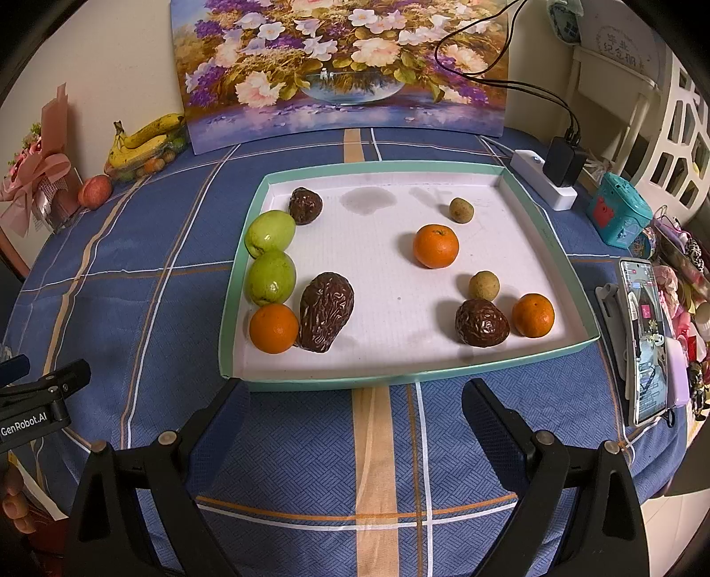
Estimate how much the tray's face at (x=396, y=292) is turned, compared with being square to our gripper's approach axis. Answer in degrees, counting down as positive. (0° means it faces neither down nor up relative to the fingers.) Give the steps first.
Normal (right, down, forward): x=-0.04, y=-0.55, z=-0.83
Fingers: x=-0.01, y=-0.20, z=0.98
Result: -45
